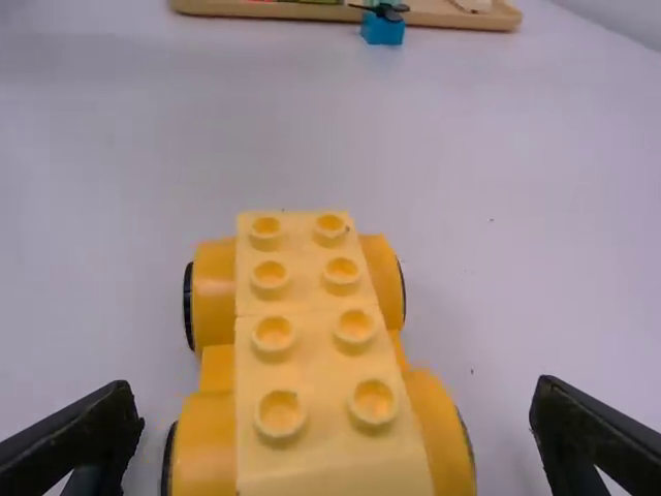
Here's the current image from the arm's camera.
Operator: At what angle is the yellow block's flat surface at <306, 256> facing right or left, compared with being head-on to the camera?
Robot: 1 degree right
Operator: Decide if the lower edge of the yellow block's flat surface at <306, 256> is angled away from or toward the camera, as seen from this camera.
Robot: toward
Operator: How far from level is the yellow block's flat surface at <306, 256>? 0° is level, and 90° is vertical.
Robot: 1 degree
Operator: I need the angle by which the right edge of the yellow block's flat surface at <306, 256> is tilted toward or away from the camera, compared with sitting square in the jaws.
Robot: 4 degrees away
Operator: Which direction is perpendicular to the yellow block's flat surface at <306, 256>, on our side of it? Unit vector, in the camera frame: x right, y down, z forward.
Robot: x=0.06, y=-0.72, z=-0.69
